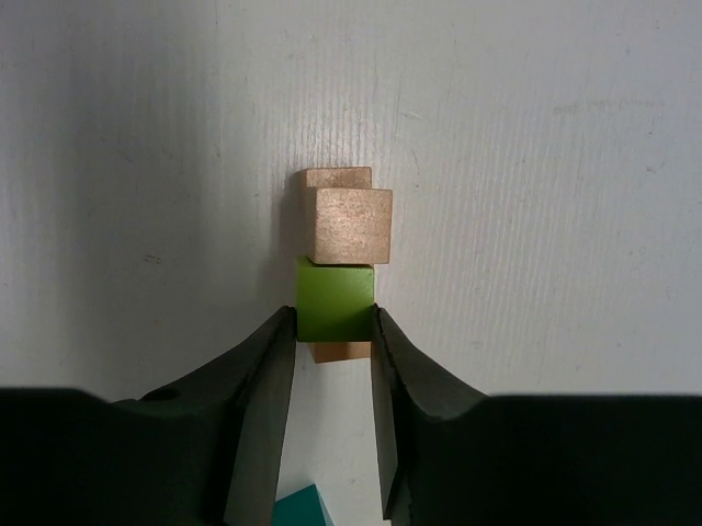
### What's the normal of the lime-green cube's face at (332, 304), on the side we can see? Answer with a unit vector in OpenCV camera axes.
(0.12, 0.13, -0.98)

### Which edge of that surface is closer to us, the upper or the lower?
Upper.

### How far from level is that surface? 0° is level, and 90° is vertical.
6°.

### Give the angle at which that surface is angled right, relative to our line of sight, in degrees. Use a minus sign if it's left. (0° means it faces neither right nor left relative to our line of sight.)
5

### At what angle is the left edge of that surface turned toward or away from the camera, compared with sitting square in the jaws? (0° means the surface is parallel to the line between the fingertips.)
7° toward.

